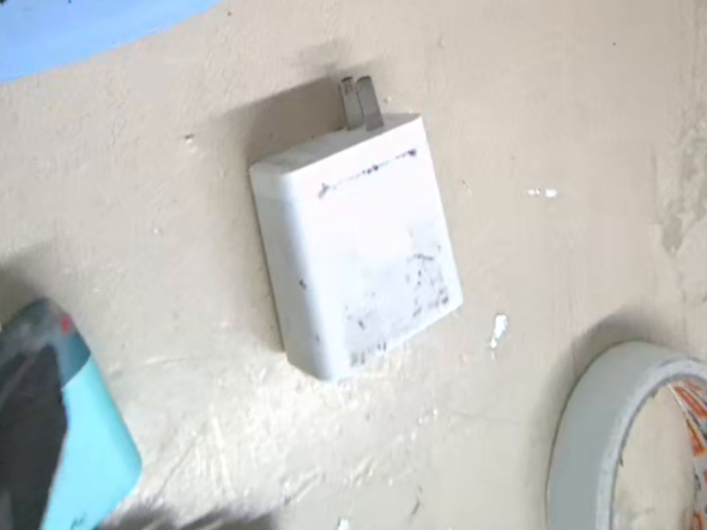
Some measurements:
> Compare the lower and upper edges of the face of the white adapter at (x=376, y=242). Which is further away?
The lower edge
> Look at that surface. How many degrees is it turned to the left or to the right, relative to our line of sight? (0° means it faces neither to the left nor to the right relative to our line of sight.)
32° to the right
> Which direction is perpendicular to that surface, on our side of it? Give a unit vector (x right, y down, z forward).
[0.51, 0.14, -0.85]
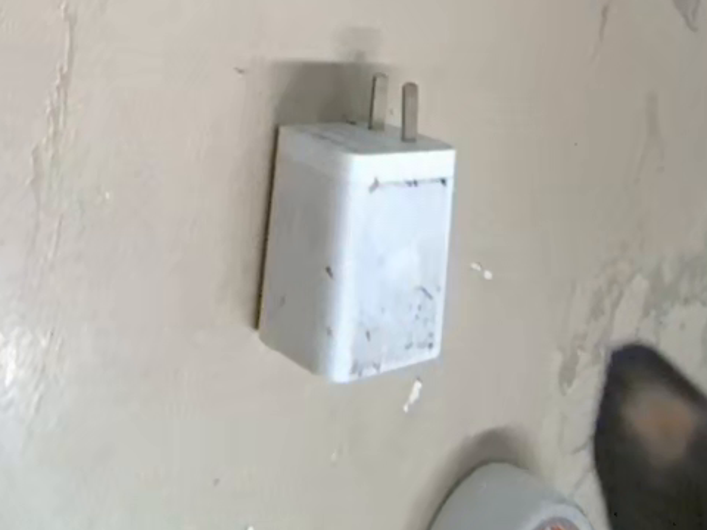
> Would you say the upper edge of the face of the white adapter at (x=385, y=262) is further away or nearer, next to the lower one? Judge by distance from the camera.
Nearer
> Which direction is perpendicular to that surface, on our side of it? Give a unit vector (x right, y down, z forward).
[0.75, 0.28, -0.59]
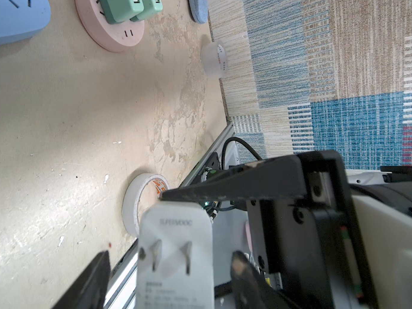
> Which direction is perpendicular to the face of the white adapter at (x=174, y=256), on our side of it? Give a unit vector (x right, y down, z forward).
[0.08, -0.18, -0.98]
